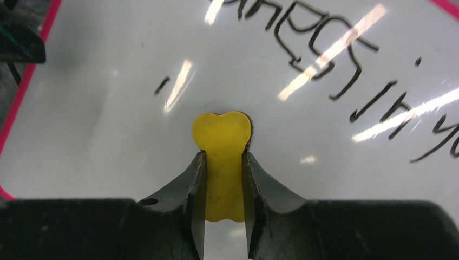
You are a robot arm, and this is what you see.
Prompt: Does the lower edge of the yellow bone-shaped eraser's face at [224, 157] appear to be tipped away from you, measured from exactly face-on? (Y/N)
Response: Y

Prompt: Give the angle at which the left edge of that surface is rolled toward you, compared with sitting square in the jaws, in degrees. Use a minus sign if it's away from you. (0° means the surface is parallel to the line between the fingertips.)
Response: -5

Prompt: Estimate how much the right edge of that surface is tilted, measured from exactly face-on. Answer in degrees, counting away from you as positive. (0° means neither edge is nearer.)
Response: -6

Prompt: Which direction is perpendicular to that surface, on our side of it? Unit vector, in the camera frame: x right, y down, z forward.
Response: x=-0.08, y=0.09, z=-0.99

